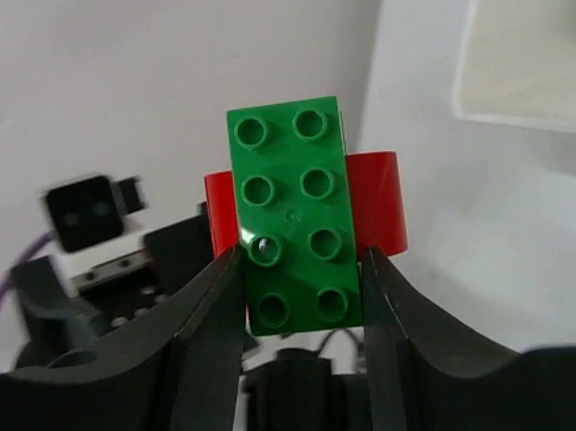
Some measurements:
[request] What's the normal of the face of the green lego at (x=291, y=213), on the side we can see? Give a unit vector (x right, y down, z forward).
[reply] [-0.09, -0.02, -1.00]
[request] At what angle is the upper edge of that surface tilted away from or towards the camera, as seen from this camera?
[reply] 1° away
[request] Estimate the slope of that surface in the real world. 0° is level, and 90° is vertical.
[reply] 72°
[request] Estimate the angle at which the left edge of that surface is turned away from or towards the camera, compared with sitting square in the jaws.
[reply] 0°
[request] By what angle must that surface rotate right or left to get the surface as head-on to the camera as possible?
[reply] Turn it 5° right
